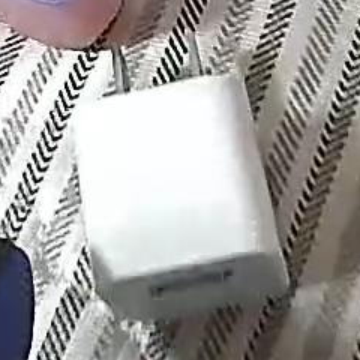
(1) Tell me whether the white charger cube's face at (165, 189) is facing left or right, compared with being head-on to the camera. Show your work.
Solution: Normal (right, down, forward): [-0.22, -0.33, -0.92]
Result: Left
